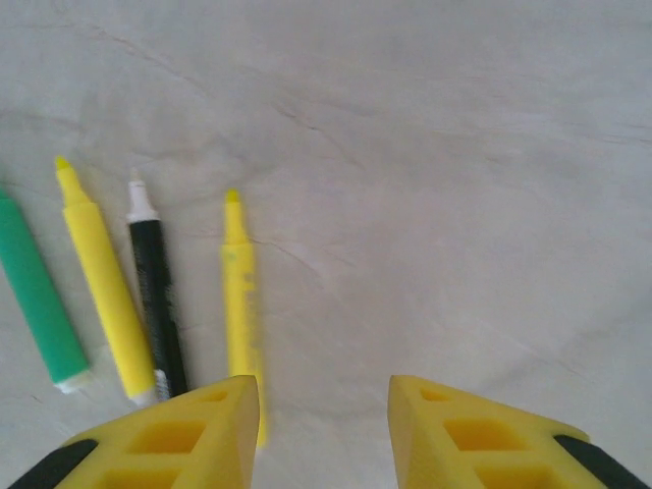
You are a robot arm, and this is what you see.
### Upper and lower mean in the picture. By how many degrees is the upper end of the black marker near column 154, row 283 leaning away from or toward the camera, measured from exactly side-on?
3 deg away from the camera.

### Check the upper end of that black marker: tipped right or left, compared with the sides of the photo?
Left.

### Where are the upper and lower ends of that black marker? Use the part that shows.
column 134, row 170 and column 175, row 397

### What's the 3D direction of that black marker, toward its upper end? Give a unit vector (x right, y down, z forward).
(-0.21, -0.98, 0.07)

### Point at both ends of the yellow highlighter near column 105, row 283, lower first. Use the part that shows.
column 148, row 404 and column 61, row 156

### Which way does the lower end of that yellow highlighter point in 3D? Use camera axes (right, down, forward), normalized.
(0.36, 0.93, -0.05)

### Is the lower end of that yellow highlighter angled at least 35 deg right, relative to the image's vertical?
No.

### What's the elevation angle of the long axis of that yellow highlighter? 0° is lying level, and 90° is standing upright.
1 deg.

